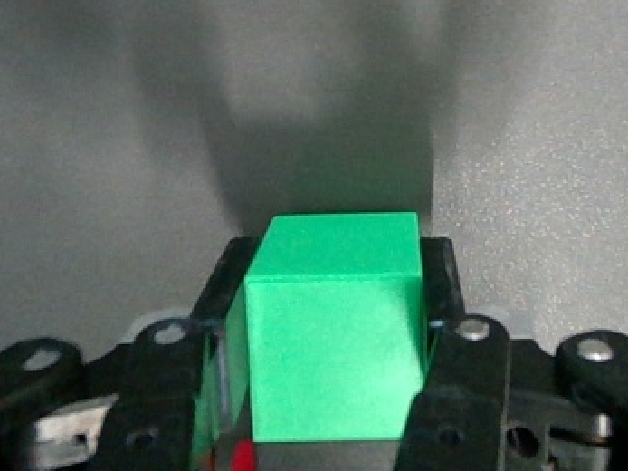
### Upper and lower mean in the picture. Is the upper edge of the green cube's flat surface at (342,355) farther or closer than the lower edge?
closer

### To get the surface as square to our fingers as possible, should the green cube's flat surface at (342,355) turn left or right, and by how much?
turn it left by 4 degrees

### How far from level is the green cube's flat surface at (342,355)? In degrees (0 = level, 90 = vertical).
17 degrees

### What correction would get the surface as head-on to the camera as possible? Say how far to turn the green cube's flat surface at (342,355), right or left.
0 degrees

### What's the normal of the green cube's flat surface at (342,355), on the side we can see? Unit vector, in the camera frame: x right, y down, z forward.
[-0.04, 0.27, -0.96]

